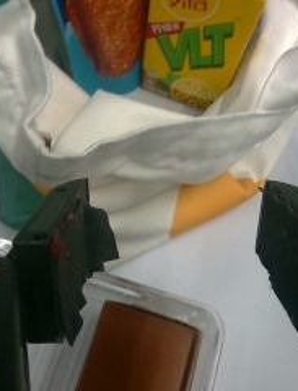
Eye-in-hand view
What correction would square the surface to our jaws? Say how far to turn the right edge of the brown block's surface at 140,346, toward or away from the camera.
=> turn it 4 degrees toward the camera
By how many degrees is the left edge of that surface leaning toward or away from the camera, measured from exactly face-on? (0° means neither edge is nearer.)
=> 4 degrees toward
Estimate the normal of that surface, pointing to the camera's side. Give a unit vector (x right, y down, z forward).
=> [0.09, -0.37, -0.92]
